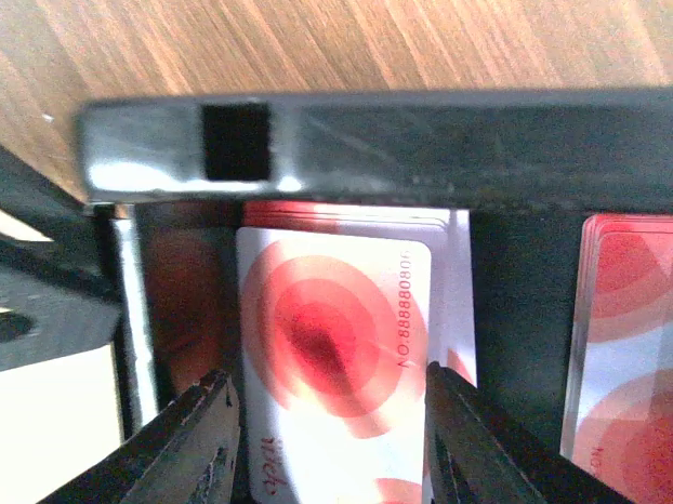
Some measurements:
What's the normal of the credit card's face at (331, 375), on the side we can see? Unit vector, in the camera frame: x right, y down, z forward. [-0.22, 0.18, -0.96]
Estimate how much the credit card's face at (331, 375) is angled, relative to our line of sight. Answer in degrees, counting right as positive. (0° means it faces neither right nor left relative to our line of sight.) -15
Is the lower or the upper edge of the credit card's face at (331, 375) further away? lower
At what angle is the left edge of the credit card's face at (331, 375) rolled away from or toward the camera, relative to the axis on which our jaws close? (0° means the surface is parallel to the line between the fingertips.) 13 degrees away
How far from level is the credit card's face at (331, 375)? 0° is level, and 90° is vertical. 3 degrees
